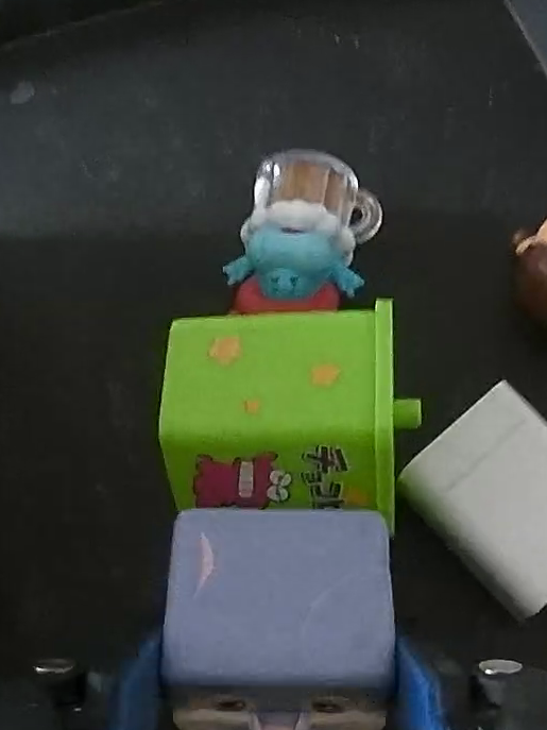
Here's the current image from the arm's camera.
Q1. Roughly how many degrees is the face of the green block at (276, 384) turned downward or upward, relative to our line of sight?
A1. 24 deg upward.

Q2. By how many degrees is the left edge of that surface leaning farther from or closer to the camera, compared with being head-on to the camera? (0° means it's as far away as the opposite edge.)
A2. 10 deg farther from the camera.

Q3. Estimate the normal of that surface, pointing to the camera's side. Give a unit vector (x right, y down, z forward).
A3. [-0.16, -0.43, -0.89]

